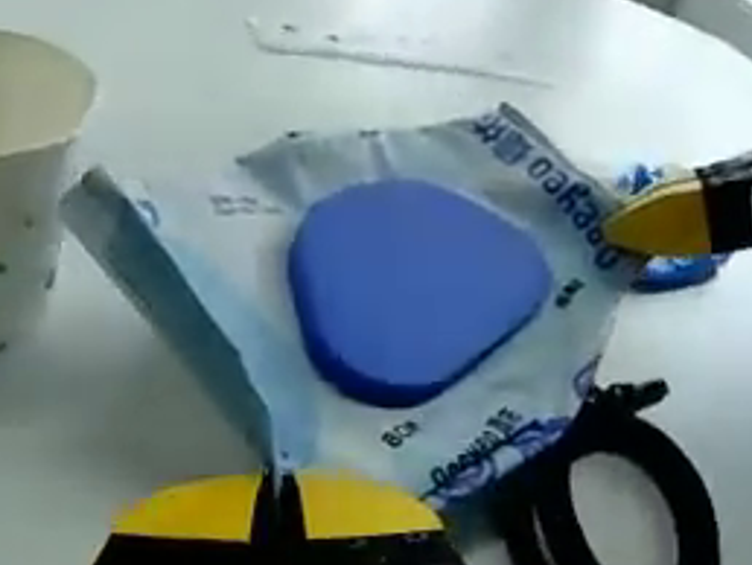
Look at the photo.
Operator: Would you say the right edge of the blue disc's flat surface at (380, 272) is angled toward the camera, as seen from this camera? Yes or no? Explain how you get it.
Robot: Normal (right, down, forward): x=0.43, y=-0.63, z=-0.64
Result: no
